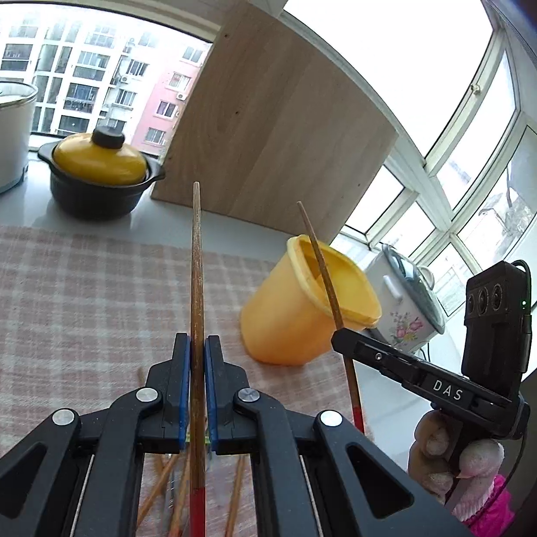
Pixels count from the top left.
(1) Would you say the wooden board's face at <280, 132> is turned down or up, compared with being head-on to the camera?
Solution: Down.
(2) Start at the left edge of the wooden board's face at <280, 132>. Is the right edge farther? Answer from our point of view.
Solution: Yes.
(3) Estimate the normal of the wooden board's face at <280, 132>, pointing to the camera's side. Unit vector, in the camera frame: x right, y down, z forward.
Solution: (0.45, 0.67, -0.59)
